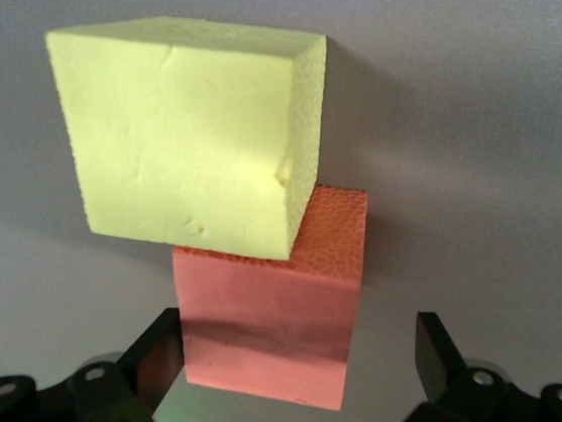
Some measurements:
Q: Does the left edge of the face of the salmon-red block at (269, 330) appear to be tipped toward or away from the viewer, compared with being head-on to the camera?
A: away
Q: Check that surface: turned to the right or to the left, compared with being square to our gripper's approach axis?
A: left
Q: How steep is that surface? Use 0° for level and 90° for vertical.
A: 1°
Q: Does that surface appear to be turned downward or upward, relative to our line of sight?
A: down
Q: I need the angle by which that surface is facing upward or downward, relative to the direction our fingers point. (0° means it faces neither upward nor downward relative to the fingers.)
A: 20° down
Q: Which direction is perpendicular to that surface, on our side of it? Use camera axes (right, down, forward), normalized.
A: [-0.23, 0.48, -0.85]
